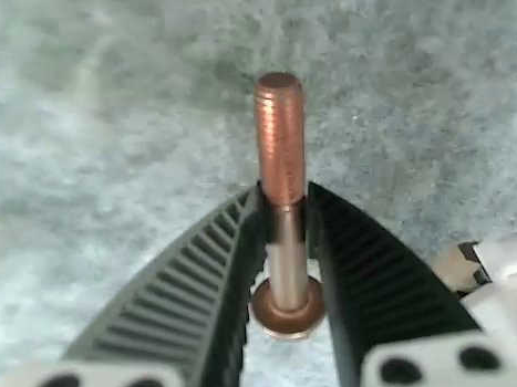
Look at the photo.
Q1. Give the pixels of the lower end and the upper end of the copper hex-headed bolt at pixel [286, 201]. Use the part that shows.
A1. [295, 338] and [277, 72]

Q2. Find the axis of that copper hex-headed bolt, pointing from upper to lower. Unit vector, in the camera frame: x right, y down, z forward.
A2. [0.09, 0.82, 0.57]

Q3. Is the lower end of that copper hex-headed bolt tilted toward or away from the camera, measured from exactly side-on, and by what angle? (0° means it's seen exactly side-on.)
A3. 38° away

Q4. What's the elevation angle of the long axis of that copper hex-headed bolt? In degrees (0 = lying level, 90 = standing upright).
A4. 4°

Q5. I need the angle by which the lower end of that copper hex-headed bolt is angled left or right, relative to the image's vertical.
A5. 4° right

